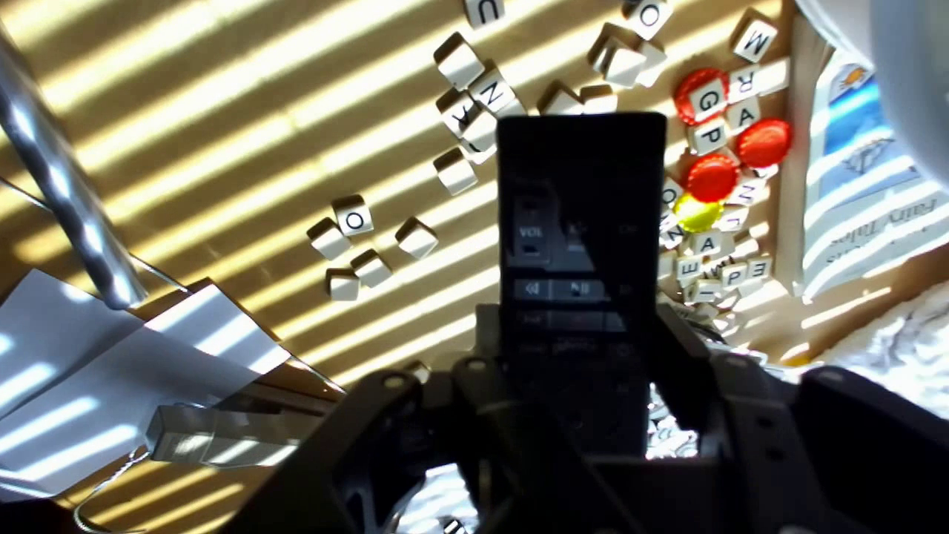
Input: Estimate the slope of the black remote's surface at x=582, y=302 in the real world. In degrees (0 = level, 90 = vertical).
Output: 25°
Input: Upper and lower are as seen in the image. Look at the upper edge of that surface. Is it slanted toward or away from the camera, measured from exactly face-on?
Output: Toward
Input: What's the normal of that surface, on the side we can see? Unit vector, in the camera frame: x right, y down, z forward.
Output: (-0.07, 0.26, -0.96)
